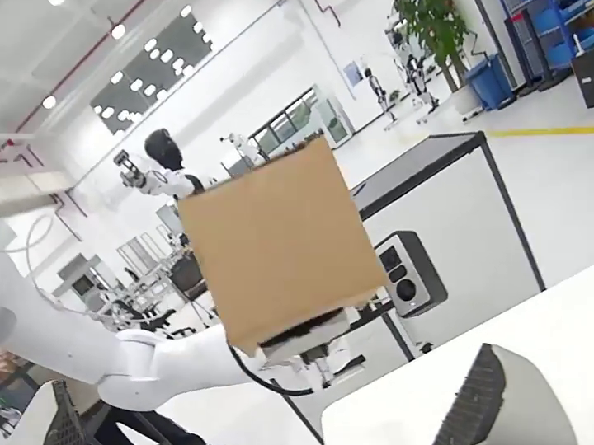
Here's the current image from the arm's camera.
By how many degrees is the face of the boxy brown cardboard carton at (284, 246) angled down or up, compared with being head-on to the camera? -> 18° up
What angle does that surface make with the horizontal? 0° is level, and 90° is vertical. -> 63°
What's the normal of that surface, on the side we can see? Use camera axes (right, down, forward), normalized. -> [-0.07, -0.36, -0.93]
